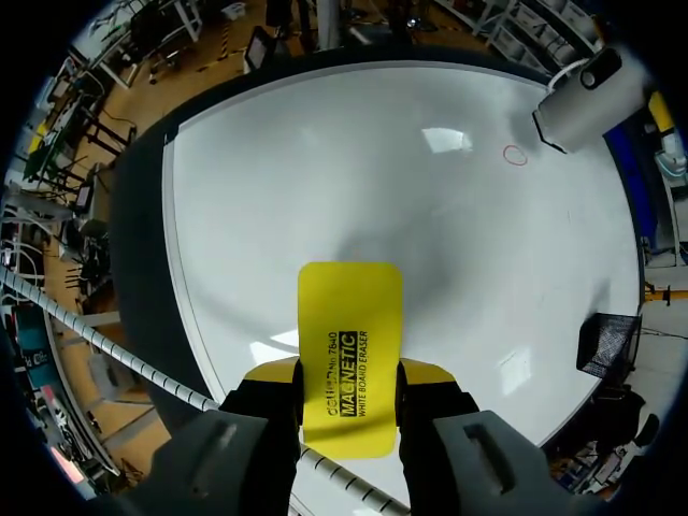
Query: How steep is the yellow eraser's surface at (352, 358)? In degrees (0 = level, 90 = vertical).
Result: 4 degrees
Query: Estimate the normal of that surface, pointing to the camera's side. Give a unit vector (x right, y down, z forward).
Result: (-0.02, -0.15, -0.99)
